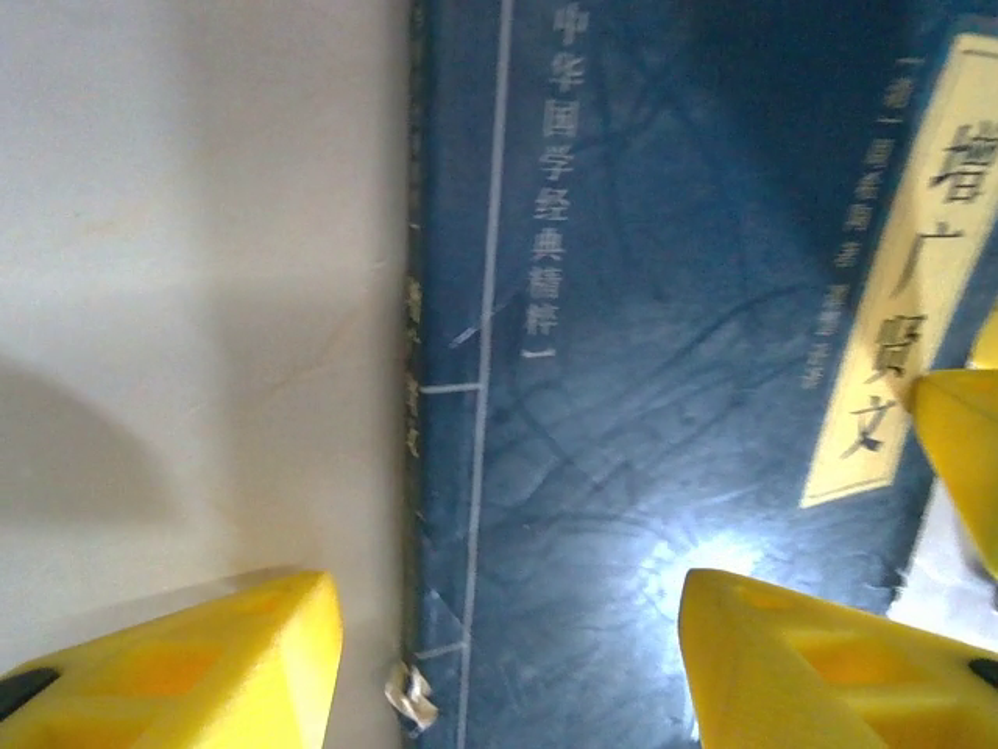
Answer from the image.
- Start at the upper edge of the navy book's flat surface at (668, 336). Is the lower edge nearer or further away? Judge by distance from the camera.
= Further away
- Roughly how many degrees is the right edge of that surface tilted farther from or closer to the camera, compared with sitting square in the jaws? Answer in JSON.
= {"direction": "farther", "degrees": 23}
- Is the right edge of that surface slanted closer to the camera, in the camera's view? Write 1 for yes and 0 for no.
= 0
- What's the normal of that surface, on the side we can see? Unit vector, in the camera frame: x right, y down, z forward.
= [0.38, 0.36, -0.85]
